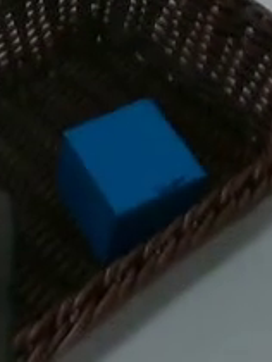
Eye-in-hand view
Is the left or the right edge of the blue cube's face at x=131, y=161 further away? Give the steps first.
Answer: Normal (right, down, forward): [0.15, -0.56, -0.81]
Result: Right
